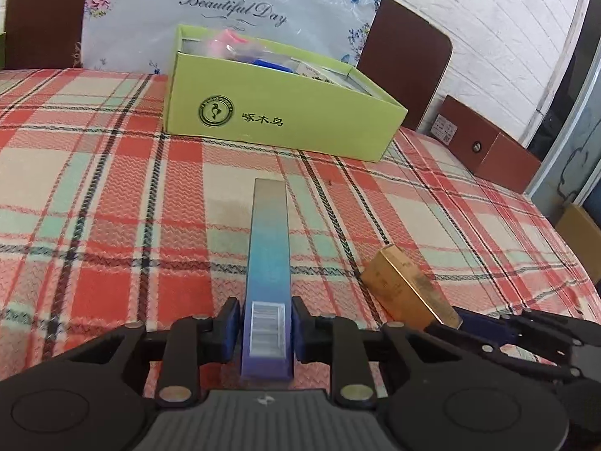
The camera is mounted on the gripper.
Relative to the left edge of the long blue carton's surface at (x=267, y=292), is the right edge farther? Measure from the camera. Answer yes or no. yes
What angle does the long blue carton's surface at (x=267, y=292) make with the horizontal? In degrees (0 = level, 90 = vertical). 10°
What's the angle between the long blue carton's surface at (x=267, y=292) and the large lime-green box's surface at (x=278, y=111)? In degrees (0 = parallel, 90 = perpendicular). 84°
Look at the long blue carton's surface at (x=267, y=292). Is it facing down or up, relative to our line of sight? up
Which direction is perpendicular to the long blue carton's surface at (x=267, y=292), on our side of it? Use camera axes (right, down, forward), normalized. (0.18, -0.75, -0.63)
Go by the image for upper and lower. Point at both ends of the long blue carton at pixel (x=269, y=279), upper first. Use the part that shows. (x=270, y=178) and (x=267, y=379)
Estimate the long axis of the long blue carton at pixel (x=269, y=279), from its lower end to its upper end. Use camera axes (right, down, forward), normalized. (-0.06, -0.65, 0.76)
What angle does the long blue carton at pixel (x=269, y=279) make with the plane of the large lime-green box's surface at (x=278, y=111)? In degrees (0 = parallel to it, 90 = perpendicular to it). 73°
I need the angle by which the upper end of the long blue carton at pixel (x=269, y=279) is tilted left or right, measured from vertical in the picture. 1° right
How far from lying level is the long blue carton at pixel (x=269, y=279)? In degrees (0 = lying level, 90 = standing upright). 2°
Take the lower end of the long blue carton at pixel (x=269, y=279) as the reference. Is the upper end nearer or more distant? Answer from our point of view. more distant
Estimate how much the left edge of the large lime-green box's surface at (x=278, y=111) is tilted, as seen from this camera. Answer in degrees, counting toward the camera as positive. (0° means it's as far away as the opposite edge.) 17
